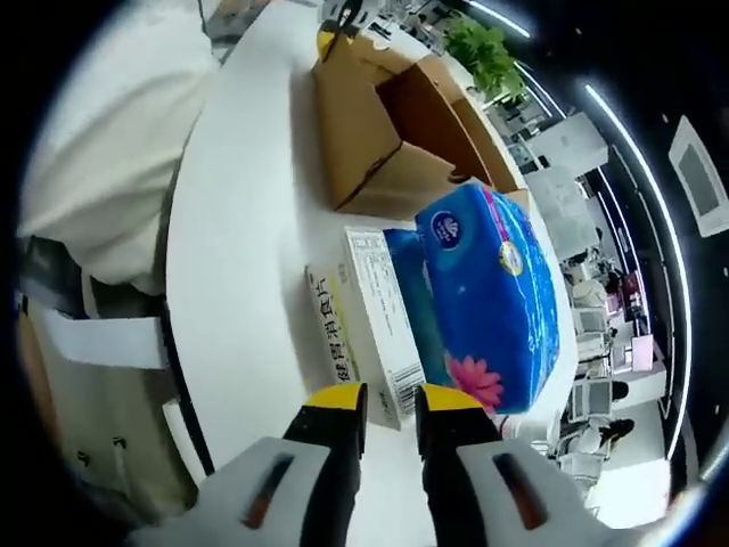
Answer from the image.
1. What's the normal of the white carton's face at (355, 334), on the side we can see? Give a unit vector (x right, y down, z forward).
(-0.79, 0.08, -0.61)
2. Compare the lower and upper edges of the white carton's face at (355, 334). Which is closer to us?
Upper.
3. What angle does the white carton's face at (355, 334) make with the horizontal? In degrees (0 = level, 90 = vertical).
88°.
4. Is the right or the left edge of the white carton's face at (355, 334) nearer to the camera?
Right.
